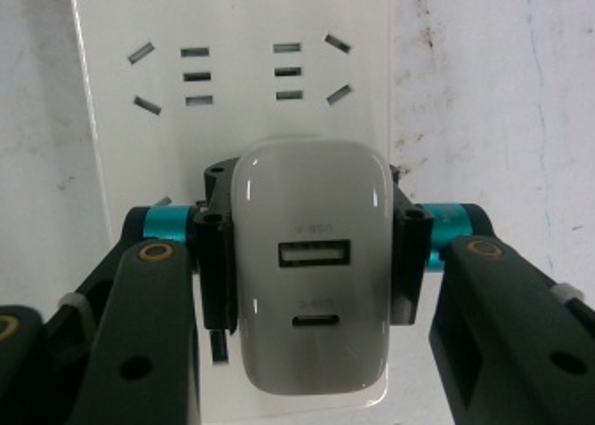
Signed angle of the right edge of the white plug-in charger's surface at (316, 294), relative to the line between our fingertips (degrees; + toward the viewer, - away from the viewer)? 1
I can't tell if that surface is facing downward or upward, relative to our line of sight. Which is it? Down.
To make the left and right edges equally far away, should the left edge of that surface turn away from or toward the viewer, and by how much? Turn it away from the viewer by 7°.
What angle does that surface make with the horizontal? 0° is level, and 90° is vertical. 6°.
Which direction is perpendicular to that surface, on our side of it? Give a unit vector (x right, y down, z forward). [0.07, 0.23, -0.97]
